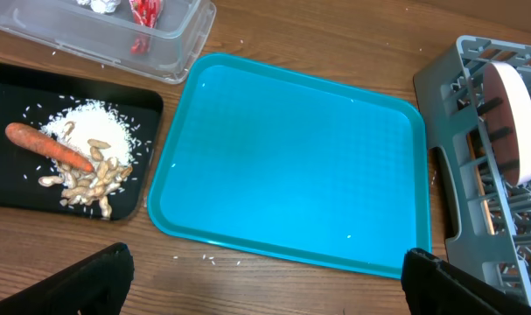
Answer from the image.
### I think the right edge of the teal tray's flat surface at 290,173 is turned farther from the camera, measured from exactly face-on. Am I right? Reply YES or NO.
YES

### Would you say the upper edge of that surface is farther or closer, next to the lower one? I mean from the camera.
Farther

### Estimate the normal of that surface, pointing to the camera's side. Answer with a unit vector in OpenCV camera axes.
[0.16, -0.36, -0.92]

